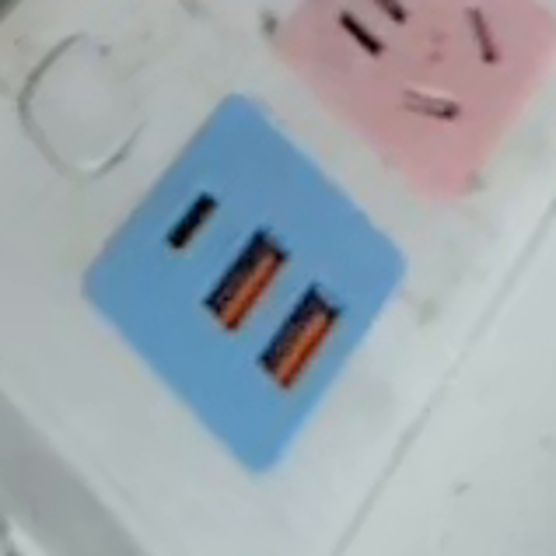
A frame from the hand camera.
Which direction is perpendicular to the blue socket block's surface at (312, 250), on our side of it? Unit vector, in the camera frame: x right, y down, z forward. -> (0.24, -0.35, -0.90)
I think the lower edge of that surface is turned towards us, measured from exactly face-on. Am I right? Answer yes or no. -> yes
